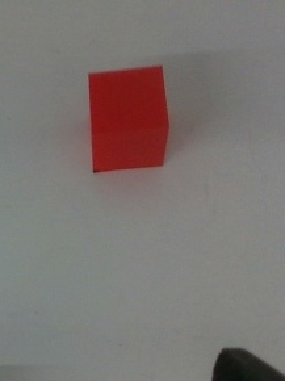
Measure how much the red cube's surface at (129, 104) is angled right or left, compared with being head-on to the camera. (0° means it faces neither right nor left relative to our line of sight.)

2° right

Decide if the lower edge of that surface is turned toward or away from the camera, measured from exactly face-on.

toward

